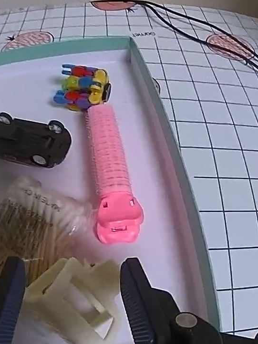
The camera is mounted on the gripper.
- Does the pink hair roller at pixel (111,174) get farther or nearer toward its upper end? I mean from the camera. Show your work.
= Ends: upper (99,104); lower (121,244)
Axis, lower to upper (right, down, forward): x=-0.16, y=-0.80, z=0.57
Result: farther
